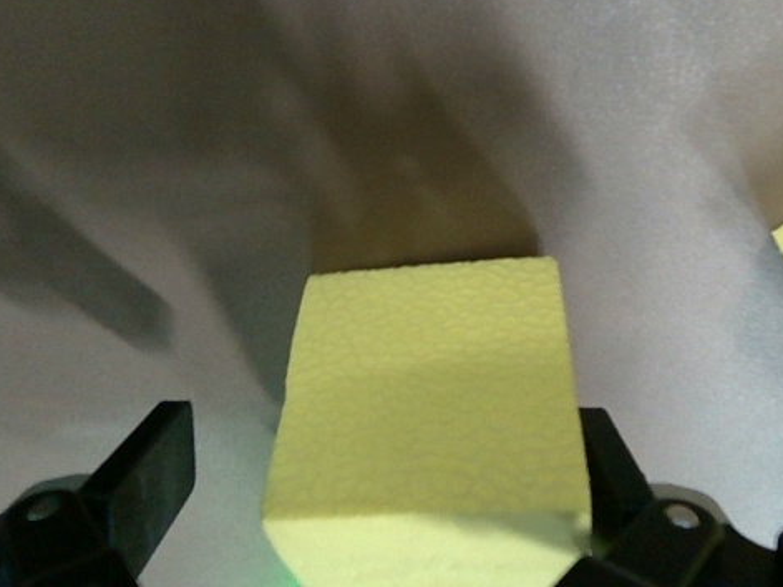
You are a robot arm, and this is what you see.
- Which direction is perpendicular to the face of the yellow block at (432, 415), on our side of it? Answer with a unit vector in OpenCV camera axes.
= x=-0.17, y=-0.65, z=-0.74
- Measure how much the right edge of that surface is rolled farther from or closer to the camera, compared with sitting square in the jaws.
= Closer to the camera by 7°.
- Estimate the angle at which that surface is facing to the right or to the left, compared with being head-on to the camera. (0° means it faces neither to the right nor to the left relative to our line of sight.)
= To the left by 8°.
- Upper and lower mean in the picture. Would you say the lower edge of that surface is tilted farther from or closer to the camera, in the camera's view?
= Closer to the camera.
